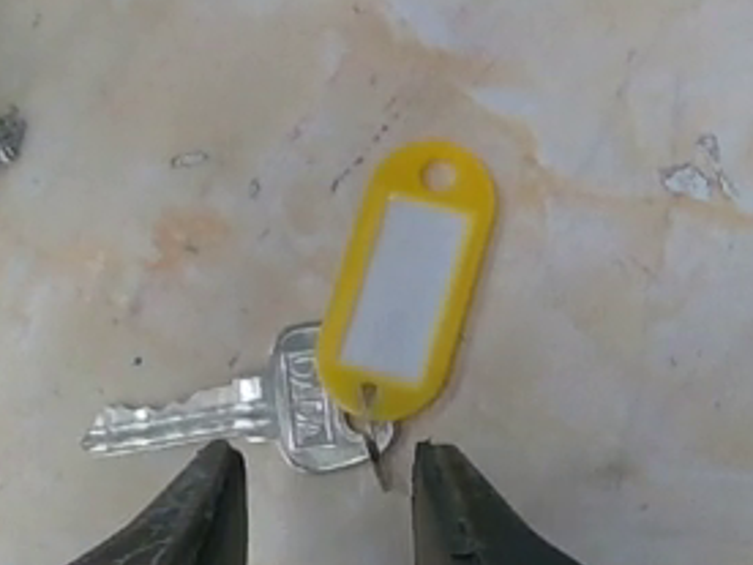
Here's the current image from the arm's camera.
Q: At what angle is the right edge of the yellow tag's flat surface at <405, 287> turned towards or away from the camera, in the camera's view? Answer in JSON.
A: {"direction": "towards", "degrees": 4}
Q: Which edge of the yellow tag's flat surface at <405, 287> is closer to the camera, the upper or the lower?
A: lower
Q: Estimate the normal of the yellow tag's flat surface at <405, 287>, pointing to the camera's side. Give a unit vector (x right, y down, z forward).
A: x=-0.09, y=-0.23, z=-0.97
